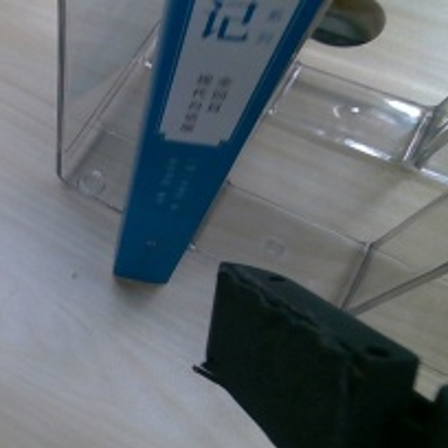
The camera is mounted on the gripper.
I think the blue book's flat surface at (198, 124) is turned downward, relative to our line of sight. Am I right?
yep
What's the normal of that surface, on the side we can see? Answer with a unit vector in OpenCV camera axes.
(-0.06, 0.88, -0.47)
